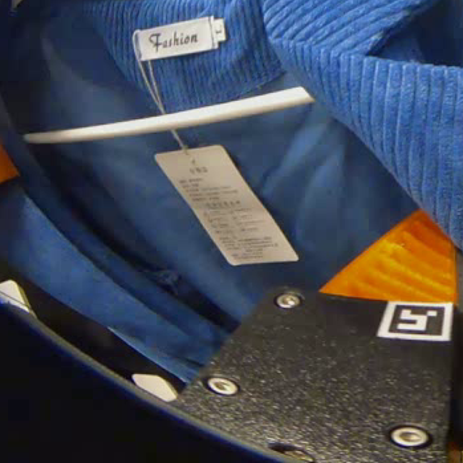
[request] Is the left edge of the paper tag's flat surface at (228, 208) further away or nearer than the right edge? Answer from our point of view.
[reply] further away
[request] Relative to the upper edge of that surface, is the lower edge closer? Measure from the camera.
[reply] no
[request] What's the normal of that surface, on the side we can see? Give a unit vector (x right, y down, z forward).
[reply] (-0.36, 0.54, -0.76)
